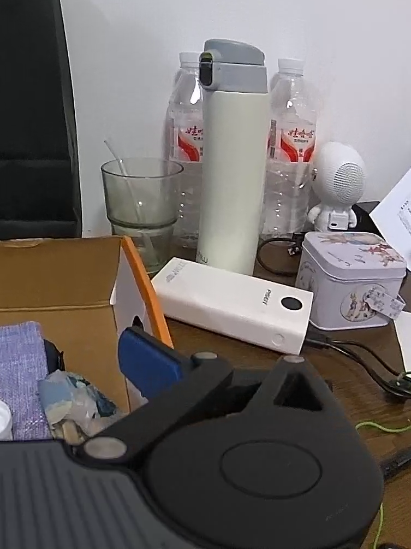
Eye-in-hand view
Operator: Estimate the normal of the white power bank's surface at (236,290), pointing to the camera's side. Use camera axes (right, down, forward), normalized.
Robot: (0.09, -0.85, -0.52)
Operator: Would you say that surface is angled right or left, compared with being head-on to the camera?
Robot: Right.
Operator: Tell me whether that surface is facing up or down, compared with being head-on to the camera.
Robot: Up.
